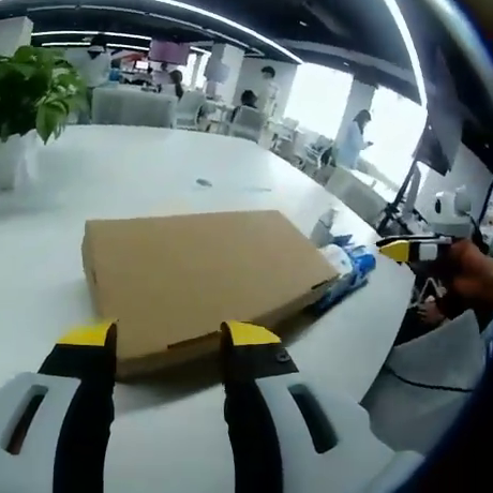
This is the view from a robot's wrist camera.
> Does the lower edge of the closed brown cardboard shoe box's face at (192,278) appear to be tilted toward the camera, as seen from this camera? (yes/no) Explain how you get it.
Normal (right, down, forward): x=0.36, y=-0.71, z=-0.61
Result: yes
